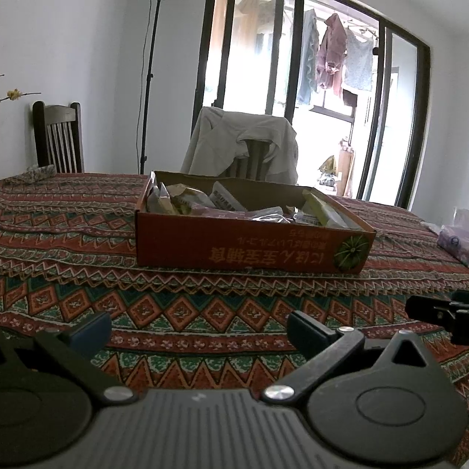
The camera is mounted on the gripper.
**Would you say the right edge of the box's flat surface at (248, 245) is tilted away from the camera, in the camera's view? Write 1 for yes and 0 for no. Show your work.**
Normal (right, down, forward): (0.18, 0.47, -0.87)
Result: 1

